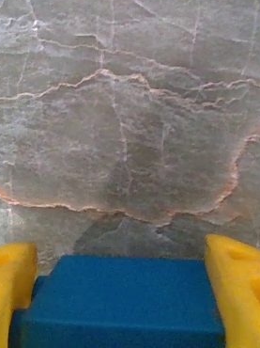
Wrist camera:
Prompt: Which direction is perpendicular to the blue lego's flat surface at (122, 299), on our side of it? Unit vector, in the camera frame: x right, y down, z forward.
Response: [0.04, -0.97, -0.25]

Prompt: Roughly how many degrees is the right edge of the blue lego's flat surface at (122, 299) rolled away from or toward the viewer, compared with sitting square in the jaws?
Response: away by 2 deg

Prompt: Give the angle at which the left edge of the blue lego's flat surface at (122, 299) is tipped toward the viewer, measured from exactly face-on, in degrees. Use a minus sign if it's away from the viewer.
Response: 4

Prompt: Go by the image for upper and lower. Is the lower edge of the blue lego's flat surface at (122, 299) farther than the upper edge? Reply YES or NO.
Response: NO

